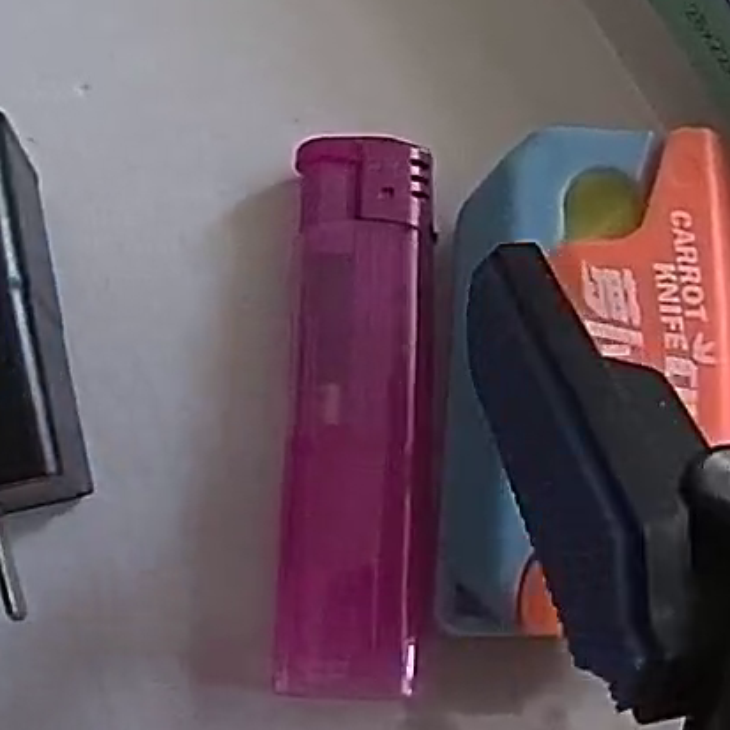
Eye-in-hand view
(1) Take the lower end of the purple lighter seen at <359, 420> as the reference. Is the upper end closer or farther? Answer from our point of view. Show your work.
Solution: Ends: upper <371, 136>; lower <339, 701>
Axis, lower to upper (right, down, forward): x=0.04, y=-0.97, z=0.22
Result: Farther.
